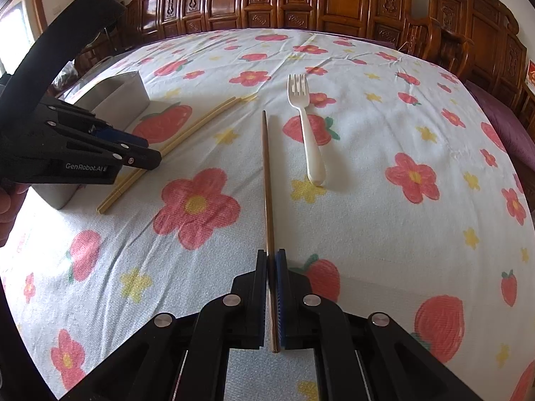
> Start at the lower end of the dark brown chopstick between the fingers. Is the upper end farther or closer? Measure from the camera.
Farther
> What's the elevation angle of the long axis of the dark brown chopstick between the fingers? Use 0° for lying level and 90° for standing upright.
2°
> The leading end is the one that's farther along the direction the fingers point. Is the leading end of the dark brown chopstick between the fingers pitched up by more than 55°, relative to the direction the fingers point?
No
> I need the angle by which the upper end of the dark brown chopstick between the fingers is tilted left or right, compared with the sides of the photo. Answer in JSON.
{"direction": "left", "degrees": 3}
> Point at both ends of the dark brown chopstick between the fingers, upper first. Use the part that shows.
(263, 110) and (275, 352)
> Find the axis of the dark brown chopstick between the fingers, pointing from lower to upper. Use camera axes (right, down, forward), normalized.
[-0.04, -0.80, 0.59]
